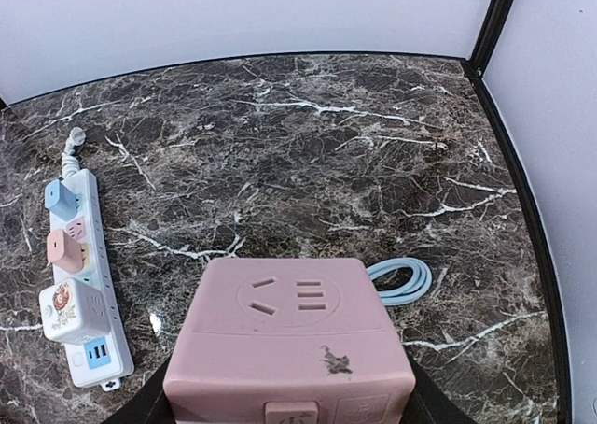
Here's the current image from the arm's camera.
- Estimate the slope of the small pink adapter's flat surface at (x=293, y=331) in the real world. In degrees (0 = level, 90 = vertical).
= 42 degrees.
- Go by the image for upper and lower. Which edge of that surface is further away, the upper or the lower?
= Upper.
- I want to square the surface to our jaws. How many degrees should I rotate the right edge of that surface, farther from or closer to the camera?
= Turn it closer to the camera by 2 degrees.
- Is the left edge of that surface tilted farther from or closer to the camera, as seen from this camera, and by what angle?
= Closer by 3 degrees.
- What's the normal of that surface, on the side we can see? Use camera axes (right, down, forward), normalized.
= [0.04, -0.93, -0.37]
